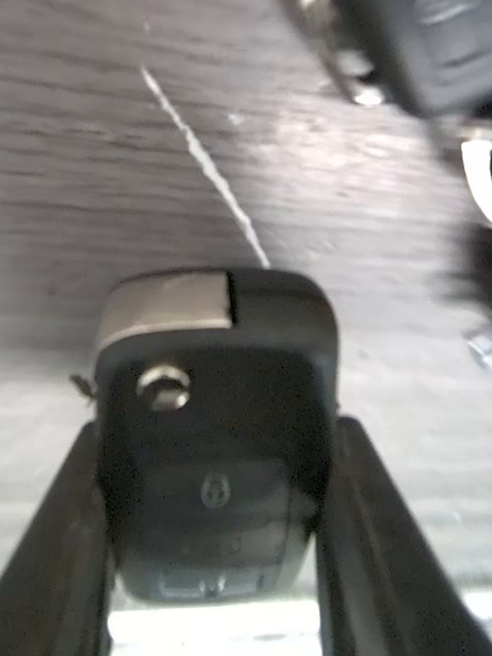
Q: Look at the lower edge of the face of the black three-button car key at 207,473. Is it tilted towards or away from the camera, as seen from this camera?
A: Away.
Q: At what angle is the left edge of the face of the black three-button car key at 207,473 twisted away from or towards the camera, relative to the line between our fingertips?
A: 4 deg towards.
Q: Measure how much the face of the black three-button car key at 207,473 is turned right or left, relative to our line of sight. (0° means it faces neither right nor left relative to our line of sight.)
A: 5 deg right.
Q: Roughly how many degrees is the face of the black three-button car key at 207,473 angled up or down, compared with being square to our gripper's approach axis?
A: 10 deg up.
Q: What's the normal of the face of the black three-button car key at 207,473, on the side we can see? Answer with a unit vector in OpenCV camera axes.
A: [0.12, 0.56, -0.82]
